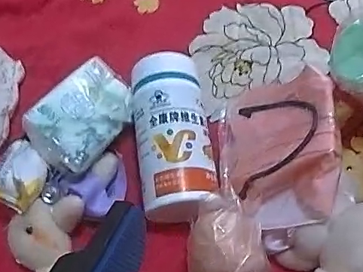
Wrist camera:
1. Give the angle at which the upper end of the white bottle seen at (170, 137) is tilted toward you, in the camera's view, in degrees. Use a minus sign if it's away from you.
-27
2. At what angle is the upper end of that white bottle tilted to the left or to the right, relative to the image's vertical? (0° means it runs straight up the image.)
Left by 7°.
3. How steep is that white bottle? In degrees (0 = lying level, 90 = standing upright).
3°.
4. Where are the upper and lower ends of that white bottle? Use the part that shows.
(161, 52) and (183, 222)
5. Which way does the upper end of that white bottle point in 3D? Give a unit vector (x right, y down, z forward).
x=-0.12, y=-0.89, z=0.44
